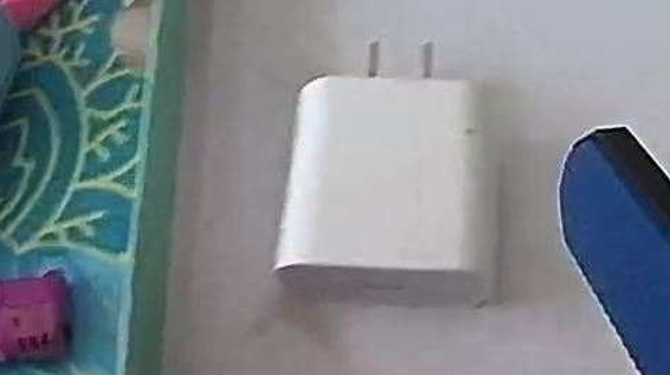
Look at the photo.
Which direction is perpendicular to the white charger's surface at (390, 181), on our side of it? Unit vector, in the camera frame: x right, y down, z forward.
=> [-0.05, -0.40, -0.91]
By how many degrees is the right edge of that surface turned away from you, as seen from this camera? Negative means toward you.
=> 0
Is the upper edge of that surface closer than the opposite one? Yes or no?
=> no
